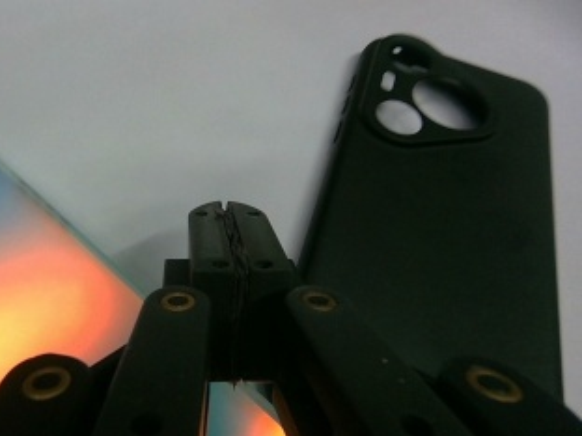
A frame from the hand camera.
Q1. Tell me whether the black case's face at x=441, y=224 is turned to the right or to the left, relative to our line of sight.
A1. Right

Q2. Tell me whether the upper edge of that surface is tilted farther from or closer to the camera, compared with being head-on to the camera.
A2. Farther

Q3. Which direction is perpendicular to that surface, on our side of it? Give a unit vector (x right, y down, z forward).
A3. (0.30, -0.47, -0.83)

